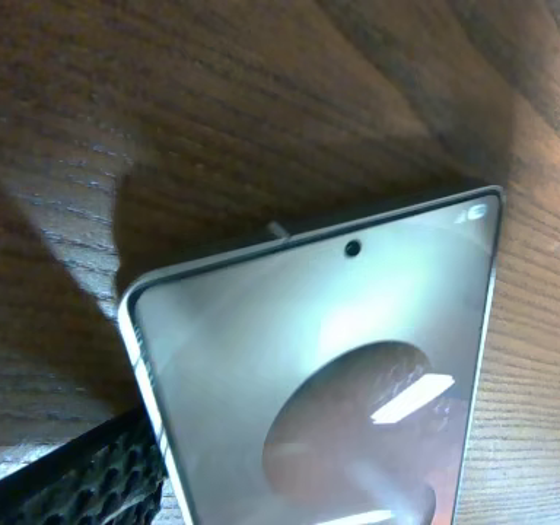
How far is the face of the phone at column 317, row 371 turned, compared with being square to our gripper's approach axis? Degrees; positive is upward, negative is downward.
-1
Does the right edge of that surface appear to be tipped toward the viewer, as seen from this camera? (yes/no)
No.
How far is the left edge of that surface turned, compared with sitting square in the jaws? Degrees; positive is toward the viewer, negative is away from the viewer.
32
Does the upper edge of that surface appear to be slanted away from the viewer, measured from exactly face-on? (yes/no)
No.
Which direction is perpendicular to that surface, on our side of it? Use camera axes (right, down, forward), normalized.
[0.37, 0.40, -0.84]
